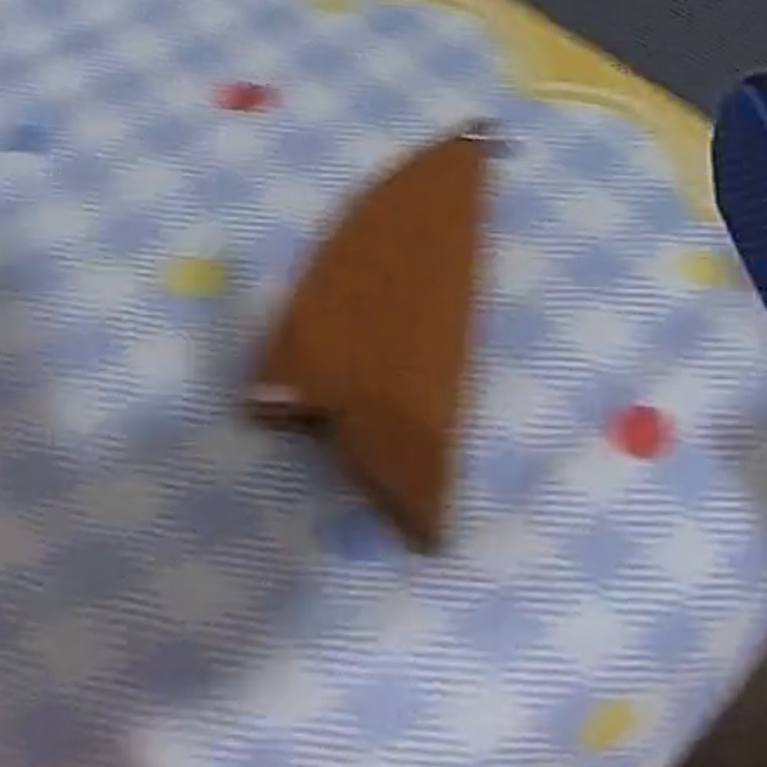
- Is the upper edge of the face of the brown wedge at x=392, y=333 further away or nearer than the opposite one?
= further away
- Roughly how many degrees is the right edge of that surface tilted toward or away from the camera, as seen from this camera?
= 0 degrees
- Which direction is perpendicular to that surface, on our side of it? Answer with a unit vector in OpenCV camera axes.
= [-0.01, -0.58, -0.81]
